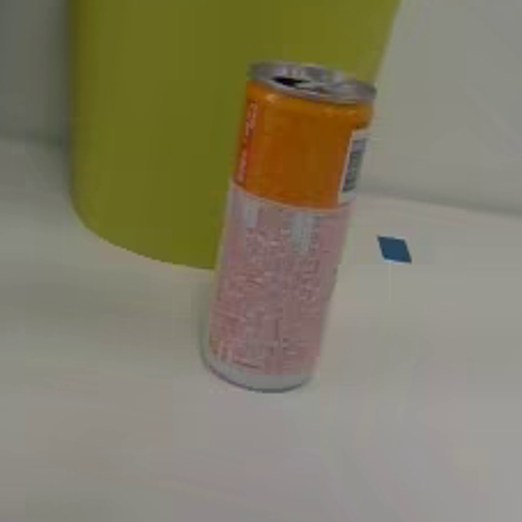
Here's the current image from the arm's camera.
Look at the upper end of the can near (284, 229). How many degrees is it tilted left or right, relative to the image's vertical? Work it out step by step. Ends: upper (315, 66); lower (255, 389)
Result: Right by 11 degrees
